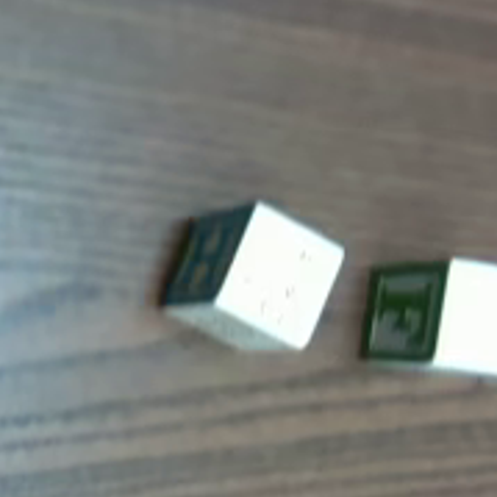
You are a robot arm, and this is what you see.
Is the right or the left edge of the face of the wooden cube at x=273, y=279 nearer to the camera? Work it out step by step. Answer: Normal (right, down, forward): [0.56, -0.06, -0.83]
Result: the left edge
